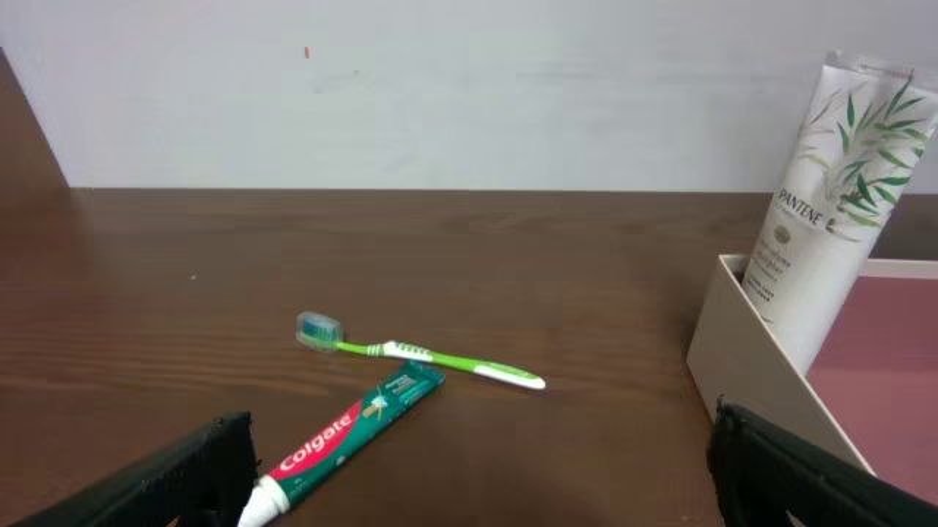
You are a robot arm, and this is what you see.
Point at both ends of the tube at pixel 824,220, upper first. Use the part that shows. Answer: 896,54 and 763,360
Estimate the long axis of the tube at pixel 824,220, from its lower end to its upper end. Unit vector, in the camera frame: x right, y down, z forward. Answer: [0.07, -0.89, -0.45]
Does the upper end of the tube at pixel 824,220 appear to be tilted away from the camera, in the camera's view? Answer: no
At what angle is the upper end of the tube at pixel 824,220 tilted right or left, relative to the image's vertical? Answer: 23 degrees right
